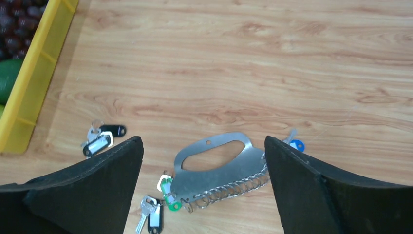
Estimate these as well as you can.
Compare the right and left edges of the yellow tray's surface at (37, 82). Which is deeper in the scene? right
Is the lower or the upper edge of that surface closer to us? upper
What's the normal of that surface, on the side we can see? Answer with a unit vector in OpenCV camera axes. (0.99, 0.11, 0.13)
